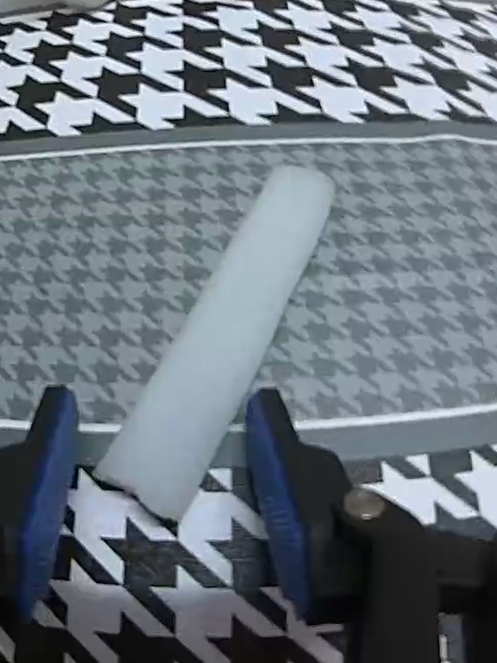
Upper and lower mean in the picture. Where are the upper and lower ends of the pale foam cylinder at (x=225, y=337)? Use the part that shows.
(x=309, y=167) and (x=133, y=502)

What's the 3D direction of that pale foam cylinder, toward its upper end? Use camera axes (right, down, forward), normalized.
(0.40, -0.80, 0.45)

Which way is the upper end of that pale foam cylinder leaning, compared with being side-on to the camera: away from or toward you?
Away

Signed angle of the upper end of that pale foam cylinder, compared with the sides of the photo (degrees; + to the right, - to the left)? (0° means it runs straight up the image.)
28

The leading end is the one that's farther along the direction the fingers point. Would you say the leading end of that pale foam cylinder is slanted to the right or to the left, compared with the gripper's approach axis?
Right

